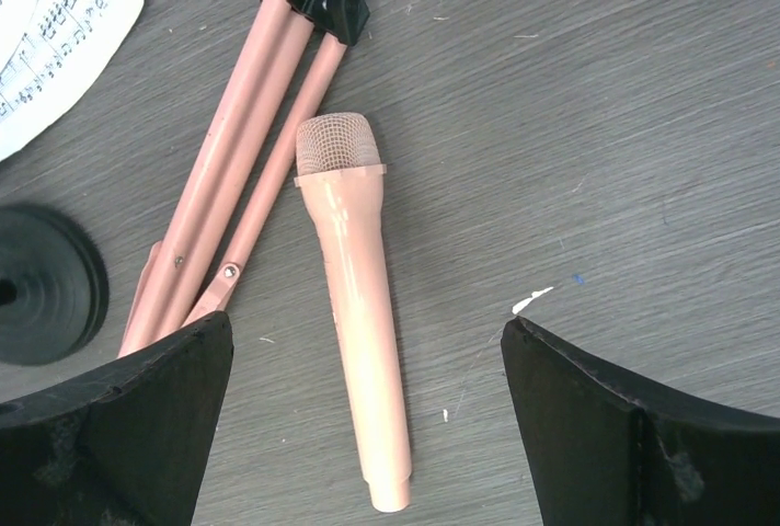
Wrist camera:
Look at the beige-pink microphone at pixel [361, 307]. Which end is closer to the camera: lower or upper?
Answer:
upper
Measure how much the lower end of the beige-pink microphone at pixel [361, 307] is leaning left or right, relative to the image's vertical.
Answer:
right by 9°
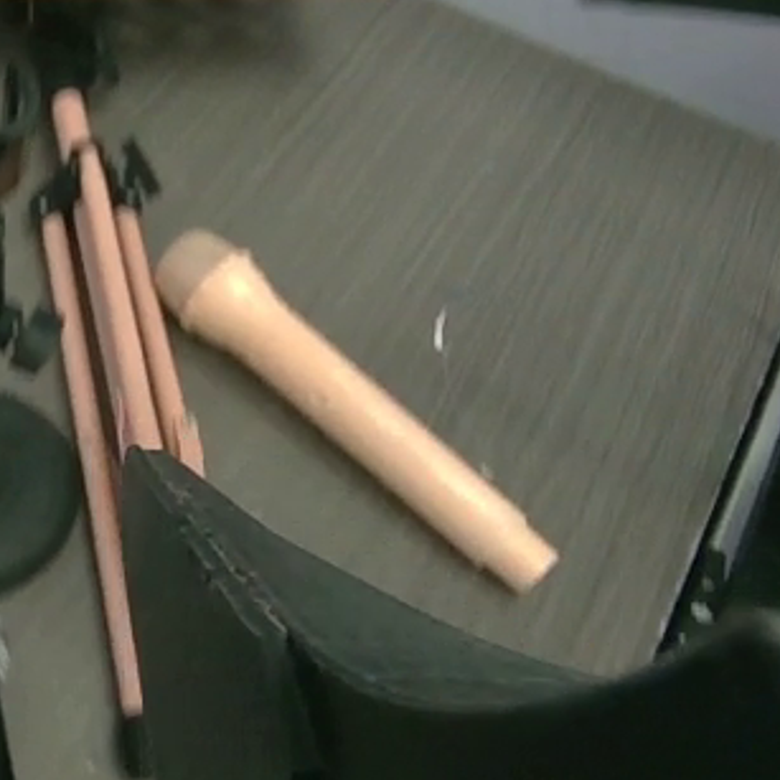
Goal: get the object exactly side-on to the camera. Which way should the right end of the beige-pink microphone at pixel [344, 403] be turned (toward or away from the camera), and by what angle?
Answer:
turn it away from the camera by 7°
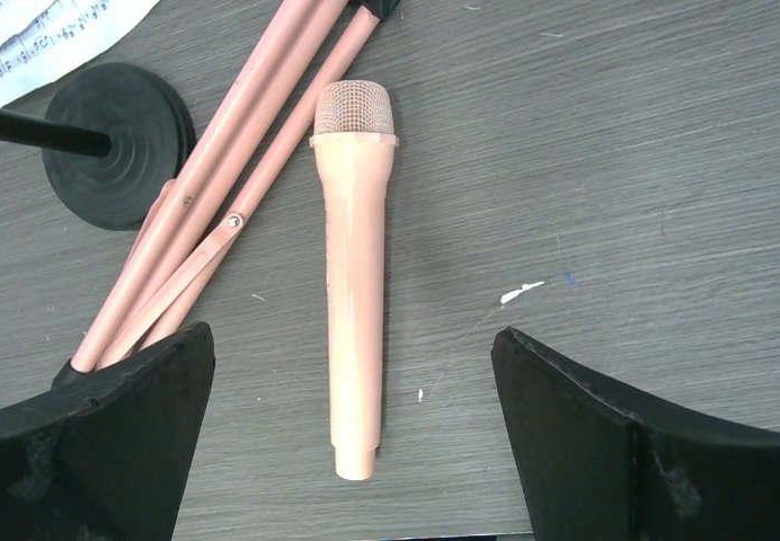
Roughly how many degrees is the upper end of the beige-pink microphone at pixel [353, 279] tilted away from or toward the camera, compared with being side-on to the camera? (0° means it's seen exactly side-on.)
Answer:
toward by 13°
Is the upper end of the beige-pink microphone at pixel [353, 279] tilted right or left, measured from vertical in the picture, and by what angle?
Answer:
left by 1°
